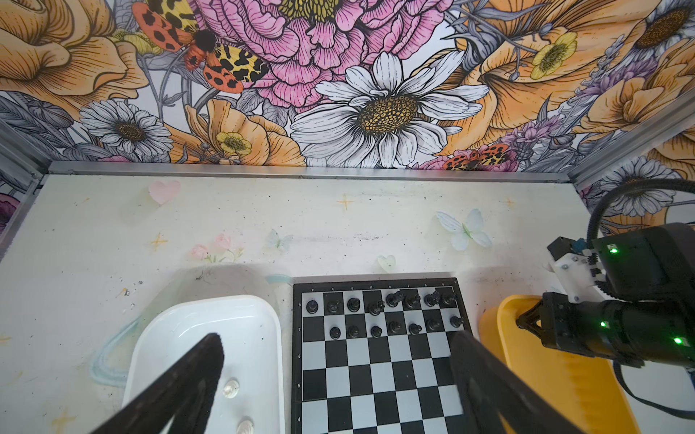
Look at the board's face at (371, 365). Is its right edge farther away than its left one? yep
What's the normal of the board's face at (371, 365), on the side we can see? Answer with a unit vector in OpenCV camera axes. [0.17, -0.47, -0.87]
